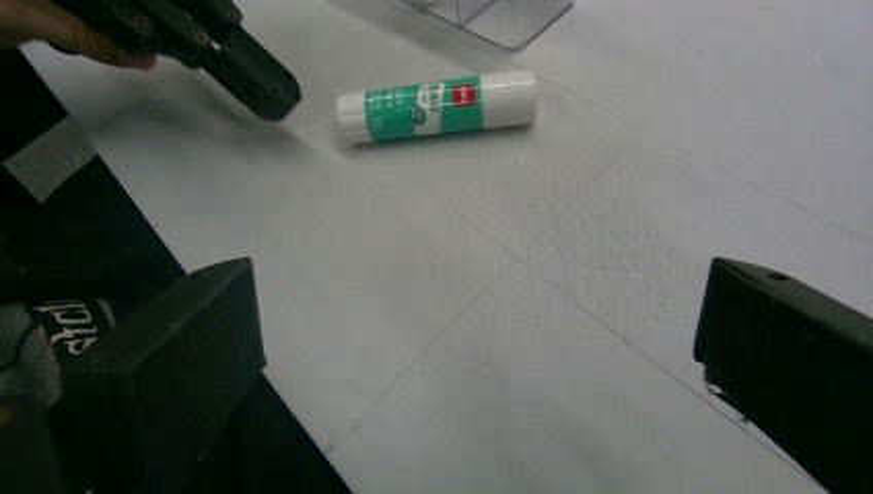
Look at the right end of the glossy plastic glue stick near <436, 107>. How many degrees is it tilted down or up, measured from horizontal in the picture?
up by 8°

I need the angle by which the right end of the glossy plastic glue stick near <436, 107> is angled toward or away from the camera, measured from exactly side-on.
toward the camera by 6°

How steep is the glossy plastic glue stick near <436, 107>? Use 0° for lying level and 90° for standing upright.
0°

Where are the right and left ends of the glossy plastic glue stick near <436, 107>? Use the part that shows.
<535, 94> and <338, 121>

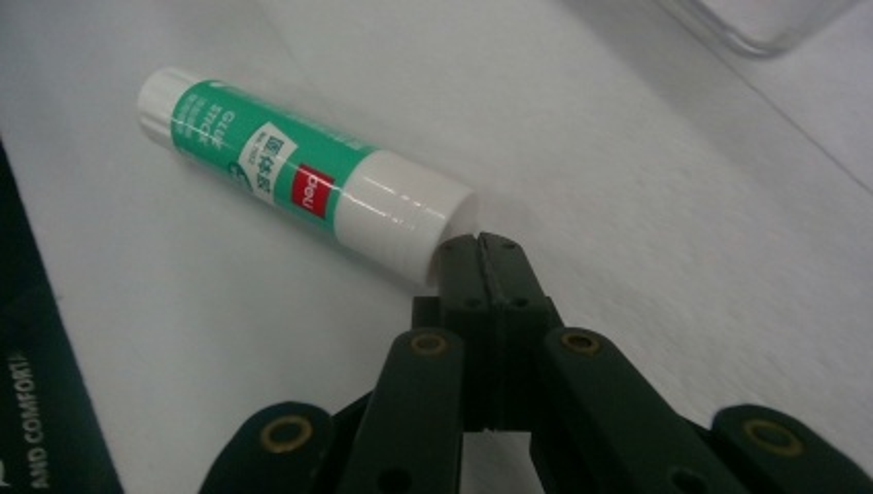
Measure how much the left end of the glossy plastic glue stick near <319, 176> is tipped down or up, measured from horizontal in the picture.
up by 25°

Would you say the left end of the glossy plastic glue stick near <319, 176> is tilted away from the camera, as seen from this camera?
yes

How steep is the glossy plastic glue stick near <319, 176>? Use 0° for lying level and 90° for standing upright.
2°

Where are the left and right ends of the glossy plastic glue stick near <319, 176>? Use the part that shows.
<141, 91> and <464, 245>

